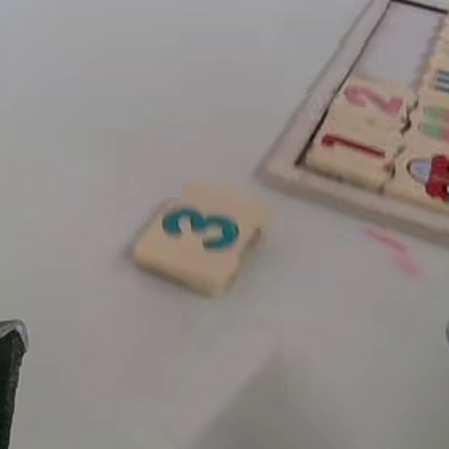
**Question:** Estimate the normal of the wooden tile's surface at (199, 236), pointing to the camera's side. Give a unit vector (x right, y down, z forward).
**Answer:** [0.11, -0.77, -0.63]

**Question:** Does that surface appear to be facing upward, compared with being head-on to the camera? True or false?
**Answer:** true

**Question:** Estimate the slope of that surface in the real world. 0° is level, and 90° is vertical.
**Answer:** 2 degrees

